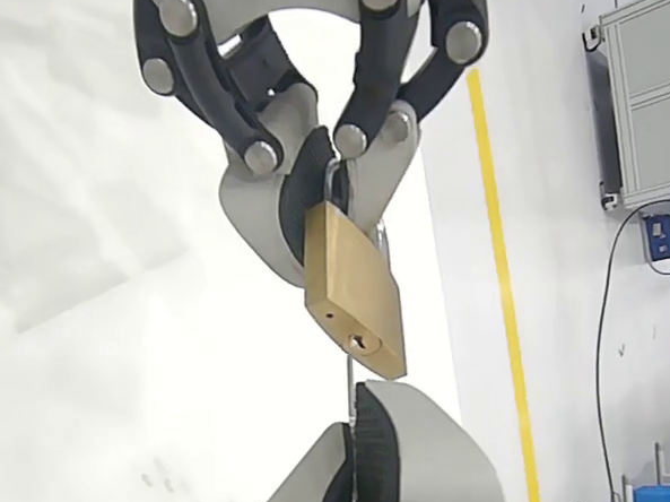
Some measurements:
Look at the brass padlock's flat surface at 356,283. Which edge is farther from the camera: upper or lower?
Upper.
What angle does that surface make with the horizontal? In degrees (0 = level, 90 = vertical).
12°.
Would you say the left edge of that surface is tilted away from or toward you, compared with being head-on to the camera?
Toward.
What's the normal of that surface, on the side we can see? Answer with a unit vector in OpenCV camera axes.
(0.77, -0.34, -0.54)
